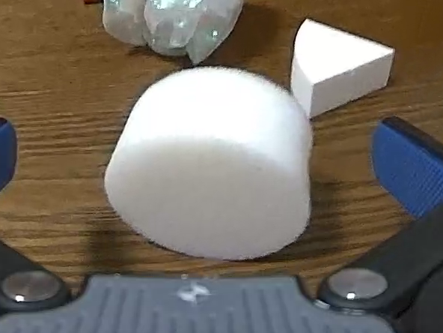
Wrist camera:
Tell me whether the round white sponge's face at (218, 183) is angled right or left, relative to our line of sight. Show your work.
Normal (right, down, forward): [-0.19, 0.71, -0.67]
Result: left
